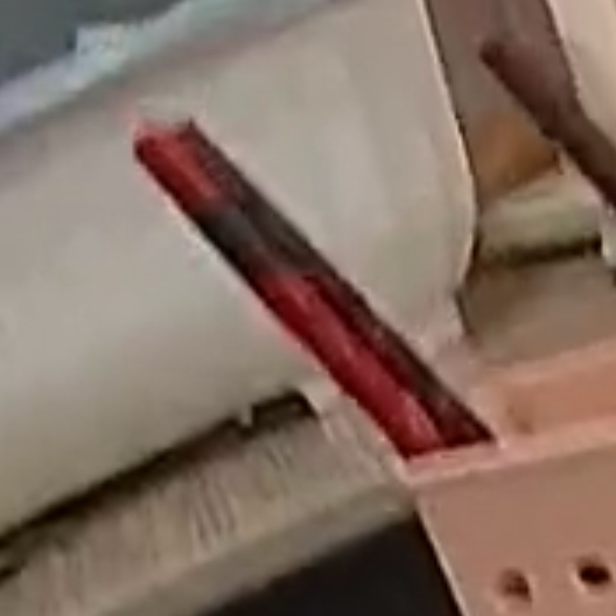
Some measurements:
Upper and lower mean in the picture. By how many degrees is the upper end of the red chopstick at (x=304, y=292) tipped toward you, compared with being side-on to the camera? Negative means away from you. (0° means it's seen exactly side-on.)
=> -1
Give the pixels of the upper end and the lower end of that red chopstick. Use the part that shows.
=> (x=147, y=122) and (x=461, y=463)
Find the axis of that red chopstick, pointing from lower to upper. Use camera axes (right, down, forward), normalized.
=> (-0.67, -0.74, 0.02)
